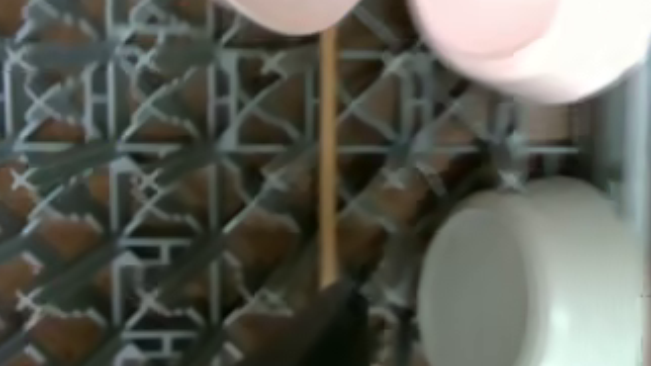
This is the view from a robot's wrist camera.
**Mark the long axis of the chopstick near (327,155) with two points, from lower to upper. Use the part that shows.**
(327,288) and (328,27)

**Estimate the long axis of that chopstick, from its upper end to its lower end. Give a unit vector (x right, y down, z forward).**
[0.01, 0.96, 0.28]

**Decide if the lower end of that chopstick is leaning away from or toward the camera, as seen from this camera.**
away

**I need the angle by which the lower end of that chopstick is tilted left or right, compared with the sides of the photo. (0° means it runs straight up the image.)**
0 degrees

